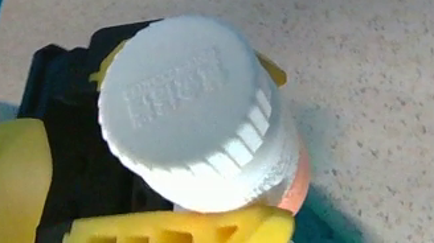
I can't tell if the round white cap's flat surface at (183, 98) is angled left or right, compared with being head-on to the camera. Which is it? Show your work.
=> Normal (right, down, forward): [-0.26, -0.30, -0.92]
Result: left
